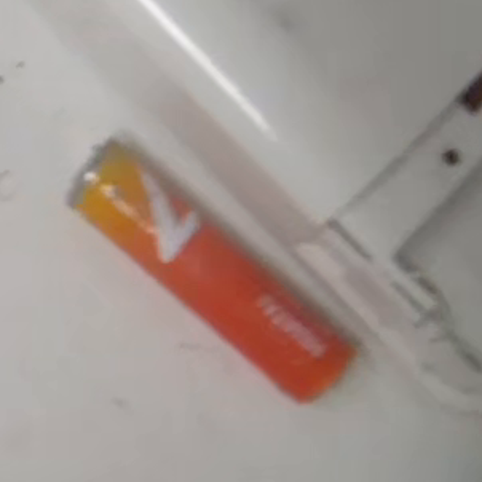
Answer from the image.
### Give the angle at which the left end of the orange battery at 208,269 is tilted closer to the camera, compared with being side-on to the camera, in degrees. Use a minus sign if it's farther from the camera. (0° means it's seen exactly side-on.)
7

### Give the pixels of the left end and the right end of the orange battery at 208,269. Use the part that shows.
89,160 and 335,384

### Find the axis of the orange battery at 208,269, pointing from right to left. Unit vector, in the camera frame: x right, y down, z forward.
[-0.73, -0.67, -0.12]

